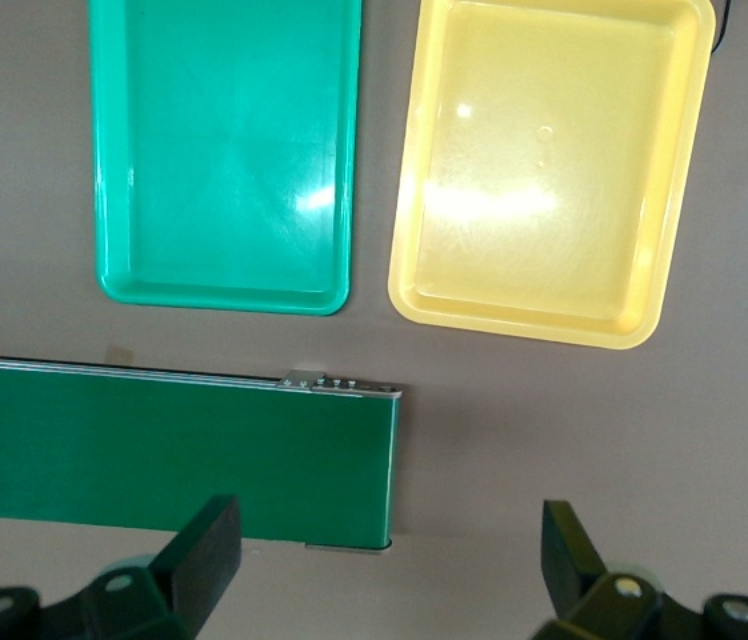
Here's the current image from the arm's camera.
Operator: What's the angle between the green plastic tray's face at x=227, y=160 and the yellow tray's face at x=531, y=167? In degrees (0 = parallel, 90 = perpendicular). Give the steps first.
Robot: Normal (right, down, forward): x=-0.14, y=0.13, z=-0.98
Other normal: x=-0.14, y=0.13, z=-0.98
Result: 0 degrees
